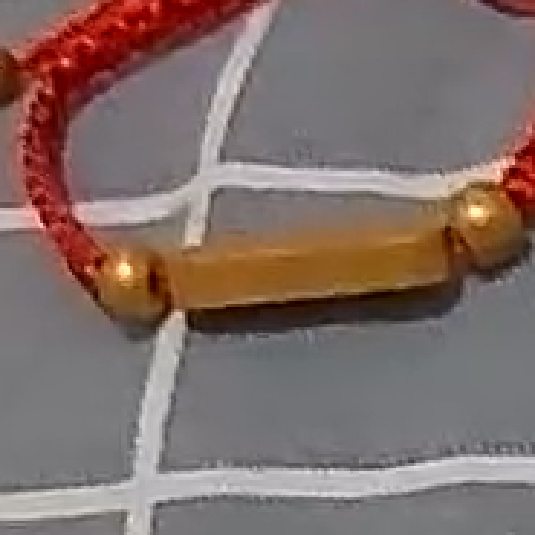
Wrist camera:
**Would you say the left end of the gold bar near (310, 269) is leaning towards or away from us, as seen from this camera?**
Away.

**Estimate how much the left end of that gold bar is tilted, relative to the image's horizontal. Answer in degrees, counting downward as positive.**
7

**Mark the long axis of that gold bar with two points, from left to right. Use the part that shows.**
(163, 288) and (457, 252)

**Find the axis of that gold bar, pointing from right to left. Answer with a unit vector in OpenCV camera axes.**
x=-0.91, y=0.10, z=0.40

